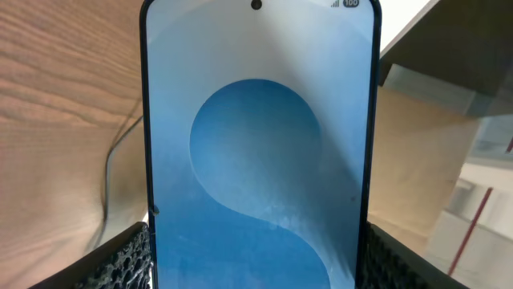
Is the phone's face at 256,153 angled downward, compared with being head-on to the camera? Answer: yep
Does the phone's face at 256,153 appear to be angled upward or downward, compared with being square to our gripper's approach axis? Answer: up
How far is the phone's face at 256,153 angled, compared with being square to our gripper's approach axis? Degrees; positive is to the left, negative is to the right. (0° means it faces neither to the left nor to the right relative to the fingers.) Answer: 4
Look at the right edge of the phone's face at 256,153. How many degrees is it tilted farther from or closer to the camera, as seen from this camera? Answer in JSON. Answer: {"direction": "closer", "degrees": 4}
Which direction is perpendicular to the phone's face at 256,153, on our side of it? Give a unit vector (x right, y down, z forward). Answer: [-0.07, 0.17, -0.98]
